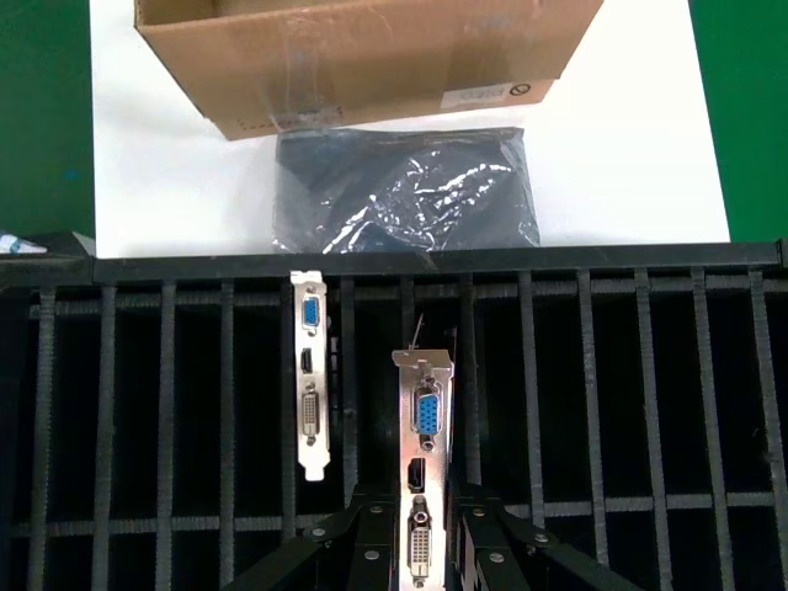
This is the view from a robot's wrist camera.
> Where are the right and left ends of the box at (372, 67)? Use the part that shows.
(593, 58) and (147, 79)
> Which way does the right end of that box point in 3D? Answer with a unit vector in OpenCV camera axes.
(0.98, -0.12, 0.14)
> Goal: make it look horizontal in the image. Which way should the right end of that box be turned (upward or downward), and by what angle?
Turn it 3° down.
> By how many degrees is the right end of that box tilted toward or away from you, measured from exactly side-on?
10° away.
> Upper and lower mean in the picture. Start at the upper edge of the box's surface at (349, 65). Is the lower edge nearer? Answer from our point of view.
Nope.
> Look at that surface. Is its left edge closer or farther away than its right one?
Closer.
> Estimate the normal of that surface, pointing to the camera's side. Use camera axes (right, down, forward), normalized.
(0.14, 0.98, -0.11)
